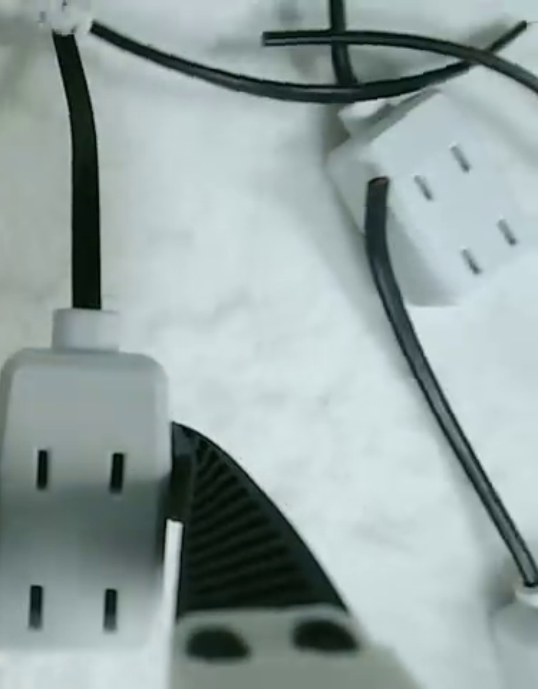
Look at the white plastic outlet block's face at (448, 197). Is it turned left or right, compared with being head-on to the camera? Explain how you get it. Normal (right, down, forward): (0.39, 0.08, -0.92)
Result: right
